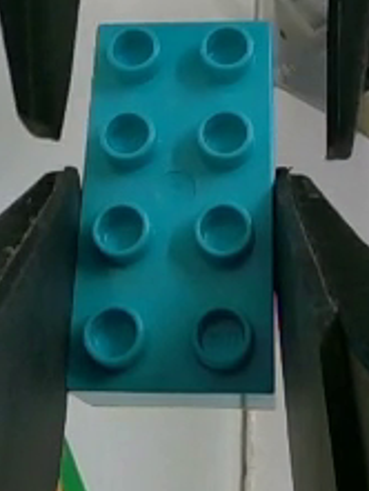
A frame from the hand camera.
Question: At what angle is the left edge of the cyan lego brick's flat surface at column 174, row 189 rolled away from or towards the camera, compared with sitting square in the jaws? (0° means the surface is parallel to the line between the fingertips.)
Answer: 1 degree away from the camera.

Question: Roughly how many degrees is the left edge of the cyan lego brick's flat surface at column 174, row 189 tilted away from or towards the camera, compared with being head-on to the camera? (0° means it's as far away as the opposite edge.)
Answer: 4 degrees away from the camera.

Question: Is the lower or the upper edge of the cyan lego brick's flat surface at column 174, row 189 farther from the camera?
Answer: The upper edge.

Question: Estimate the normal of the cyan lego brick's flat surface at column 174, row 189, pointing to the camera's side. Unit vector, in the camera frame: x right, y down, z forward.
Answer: [-0.05, -0.35, -0.94]

